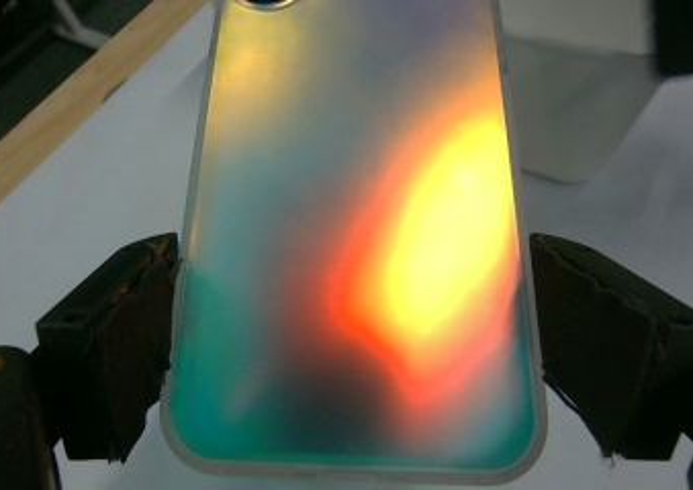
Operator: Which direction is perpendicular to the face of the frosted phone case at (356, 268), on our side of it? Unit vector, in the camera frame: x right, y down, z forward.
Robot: [0.00, -0.27, -0.96]
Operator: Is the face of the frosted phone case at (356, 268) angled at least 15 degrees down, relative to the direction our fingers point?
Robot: Nope.
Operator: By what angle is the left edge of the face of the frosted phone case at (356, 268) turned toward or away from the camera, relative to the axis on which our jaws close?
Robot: Away by 5 degrees.
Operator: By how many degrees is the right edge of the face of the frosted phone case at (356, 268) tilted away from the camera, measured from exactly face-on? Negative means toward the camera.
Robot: 1
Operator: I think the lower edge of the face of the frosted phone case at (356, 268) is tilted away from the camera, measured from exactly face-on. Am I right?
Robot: Nope.
